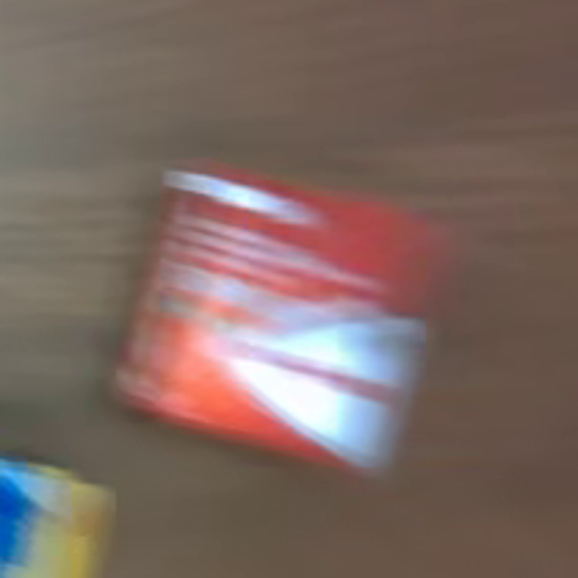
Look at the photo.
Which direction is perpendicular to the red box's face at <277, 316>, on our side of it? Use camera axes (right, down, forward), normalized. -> [0.42, -0.05, -0.91]
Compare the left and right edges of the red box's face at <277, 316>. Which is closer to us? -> left
